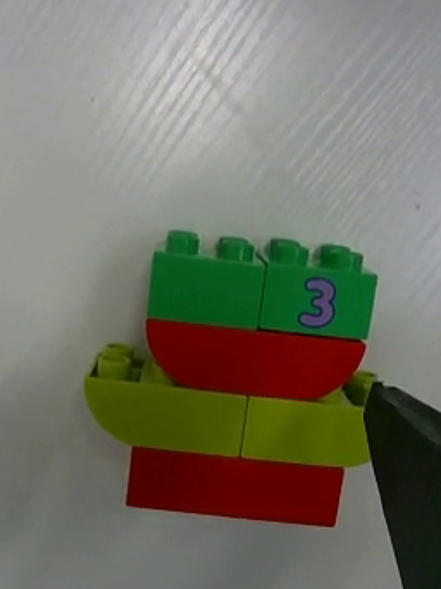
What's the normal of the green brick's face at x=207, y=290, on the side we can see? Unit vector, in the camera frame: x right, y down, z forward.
(0.04, 0.13, -0.99)
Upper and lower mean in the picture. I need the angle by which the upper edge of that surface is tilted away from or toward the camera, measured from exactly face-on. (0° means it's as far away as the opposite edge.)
Toward by 7 deg
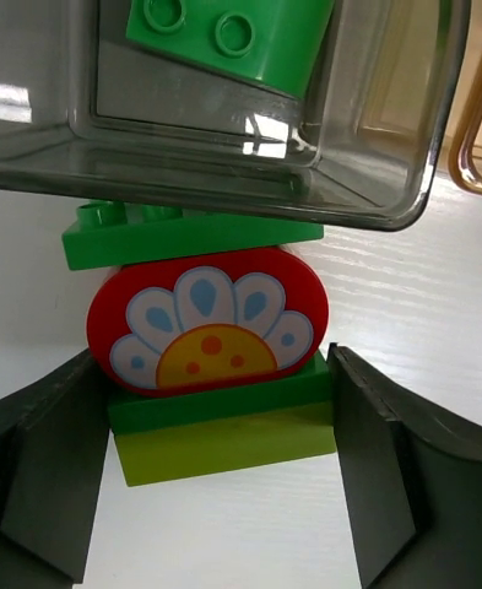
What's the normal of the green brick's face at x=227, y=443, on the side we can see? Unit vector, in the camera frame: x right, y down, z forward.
(0.07, 0.29, -0.95)
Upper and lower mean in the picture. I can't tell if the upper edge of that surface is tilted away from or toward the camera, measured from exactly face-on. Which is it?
Toward
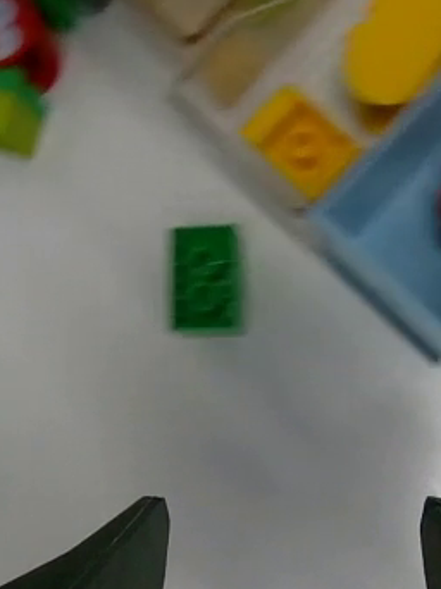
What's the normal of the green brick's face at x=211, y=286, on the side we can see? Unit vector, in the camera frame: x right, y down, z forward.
(-0.22, -0.20, -0.96)
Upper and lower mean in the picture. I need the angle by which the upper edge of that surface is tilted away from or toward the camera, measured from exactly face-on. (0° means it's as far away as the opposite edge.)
Away by 12 deg
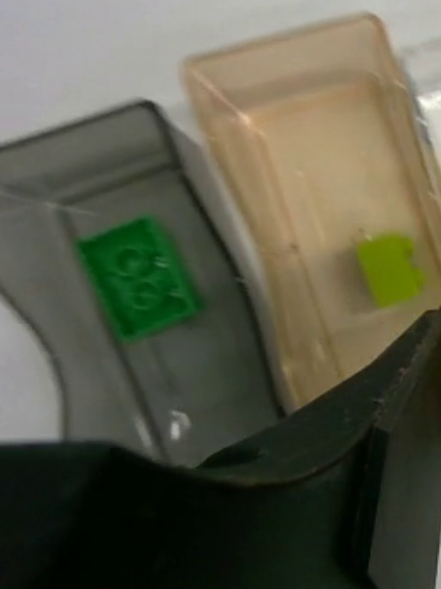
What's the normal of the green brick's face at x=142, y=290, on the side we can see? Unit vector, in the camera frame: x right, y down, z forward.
(-0.20, -0.03, -0.98)
